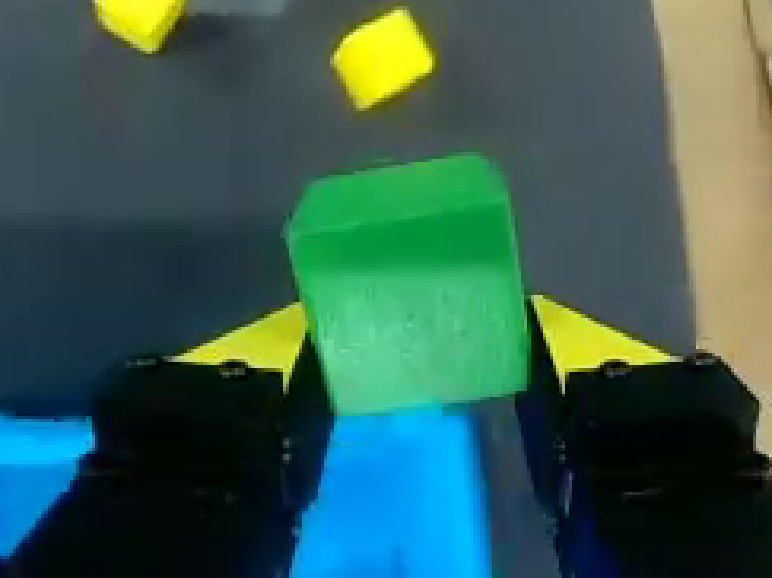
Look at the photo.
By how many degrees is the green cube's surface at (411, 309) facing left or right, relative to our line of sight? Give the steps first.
Normal (right, down, forward): [-0.04, 0.35, -0.93]
Result: 0°
